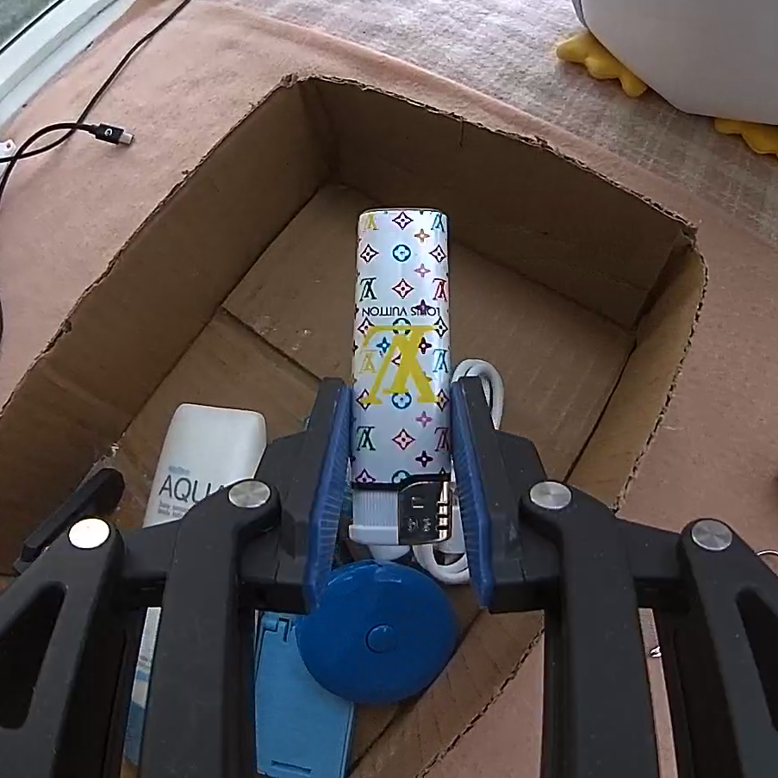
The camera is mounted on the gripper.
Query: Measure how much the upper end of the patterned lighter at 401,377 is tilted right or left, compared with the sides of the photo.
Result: 0 degrees
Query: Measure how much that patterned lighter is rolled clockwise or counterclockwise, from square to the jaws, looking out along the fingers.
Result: 0 degrees
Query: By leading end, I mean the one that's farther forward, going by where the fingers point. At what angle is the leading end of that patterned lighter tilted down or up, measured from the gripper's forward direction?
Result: up by 55 degrees
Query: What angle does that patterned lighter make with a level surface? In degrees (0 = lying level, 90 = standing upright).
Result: 11 degrees
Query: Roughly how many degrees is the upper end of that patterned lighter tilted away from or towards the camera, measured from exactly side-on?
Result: away by 7 degrees
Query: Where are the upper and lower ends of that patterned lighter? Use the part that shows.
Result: 401,209 and 401,544
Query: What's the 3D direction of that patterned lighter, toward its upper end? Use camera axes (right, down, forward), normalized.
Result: x=0.01, y=-1.00, z=0.10
